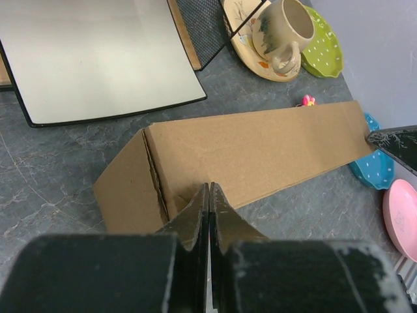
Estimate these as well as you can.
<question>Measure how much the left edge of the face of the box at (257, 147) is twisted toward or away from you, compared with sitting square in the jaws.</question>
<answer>33° toward me</answer>
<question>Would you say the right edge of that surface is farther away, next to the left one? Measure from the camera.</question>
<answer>yes</answer>
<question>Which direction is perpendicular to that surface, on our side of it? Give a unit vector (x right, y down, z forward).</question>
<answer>(0.52, -0.27, -0.81)</answer>
